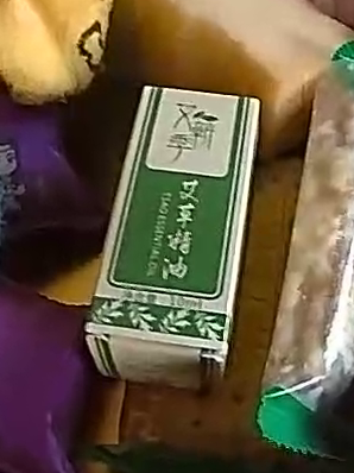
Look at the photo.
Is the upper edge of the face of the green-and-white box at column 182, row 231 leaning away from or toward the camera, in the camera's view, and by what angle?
29 degrees away

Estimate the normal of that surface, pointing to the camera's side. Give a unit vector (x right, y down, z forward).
[-0.03, -0.48, -0.88]

